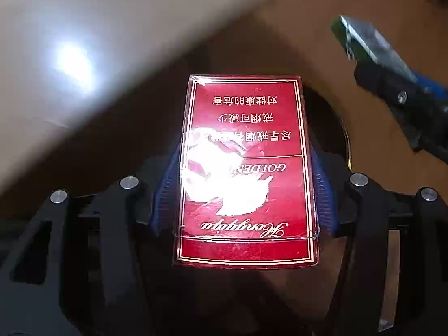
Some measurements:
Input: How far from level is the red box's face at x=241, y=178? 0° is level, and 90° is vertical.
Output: 22 degrees.
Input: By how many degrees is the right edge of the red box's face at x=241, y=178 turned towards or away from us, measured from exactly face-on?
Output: Towards us by 5 degrees.
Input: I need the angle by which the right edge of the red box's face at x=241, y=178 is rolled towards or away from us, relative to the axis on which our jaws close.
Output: Towards us by 6 degrees.
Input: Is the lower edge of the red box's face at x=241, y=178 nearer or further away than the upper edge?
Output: Nearer.
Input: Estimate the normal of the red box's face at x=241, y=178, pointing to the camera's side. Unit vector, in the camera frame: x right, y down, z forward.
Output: (-0.15, -0.30, -0.94)
